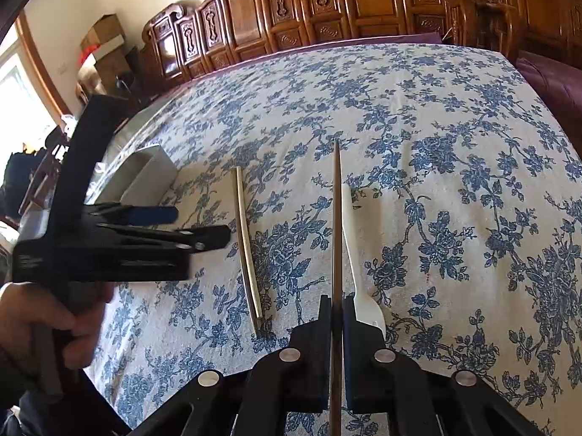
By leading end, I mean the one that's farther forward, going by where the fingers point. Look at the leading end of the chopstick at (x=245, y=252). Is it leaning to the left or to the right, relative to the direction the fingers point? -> Left.
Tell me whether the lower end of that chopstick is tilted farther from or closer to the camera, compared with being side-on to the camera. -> Closer.
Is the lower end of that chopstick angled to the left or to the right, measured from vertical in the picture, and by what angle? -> Right by 8 degrees.
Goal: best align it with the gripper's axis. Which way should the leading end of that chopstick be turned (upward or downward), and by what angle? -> Turn it down by 38 degrees.
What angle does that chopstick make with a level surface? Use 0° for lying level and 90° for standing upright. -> 1 degree.
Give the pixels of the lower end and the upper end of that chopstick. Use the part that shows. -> (x=260, y=336) and (x=237, y=167)
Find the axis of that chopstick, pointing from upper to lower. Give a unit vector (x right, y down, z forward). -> [0.21, 0.71, -0.68]
